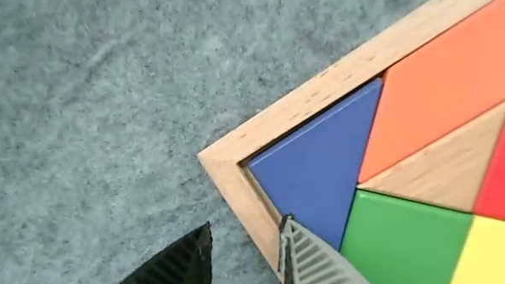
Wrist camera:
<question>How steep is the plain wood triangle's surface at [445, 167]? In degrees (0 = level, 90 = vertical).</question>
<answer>0 deg</answer>
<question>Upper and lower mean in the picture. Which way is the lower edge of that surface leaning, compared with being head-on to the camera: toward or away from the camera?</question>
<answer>away from the camera</answer>
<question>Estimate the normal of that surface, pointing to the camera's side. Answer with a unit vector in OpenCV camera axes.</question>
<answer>x=-0.07, y=0.12, z=-0.99</answer>
